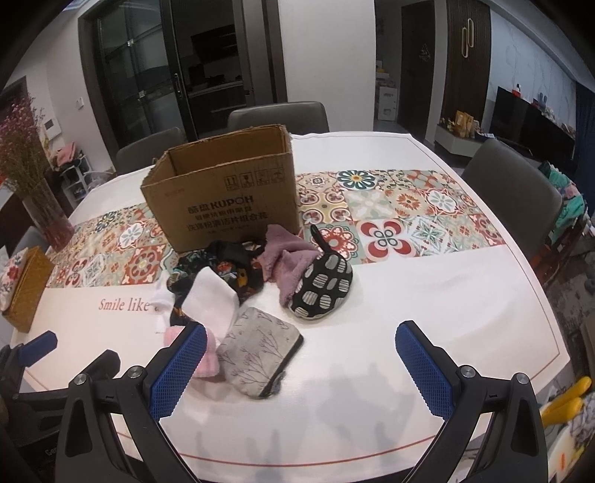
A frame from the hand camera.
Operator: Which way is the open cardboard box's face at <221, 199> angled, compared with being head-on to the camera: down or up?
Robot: down
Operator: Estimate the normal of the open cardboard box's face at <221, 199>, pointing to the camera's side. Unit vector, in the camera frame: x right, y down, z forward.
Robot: (0.12, 0.72, -0.68)
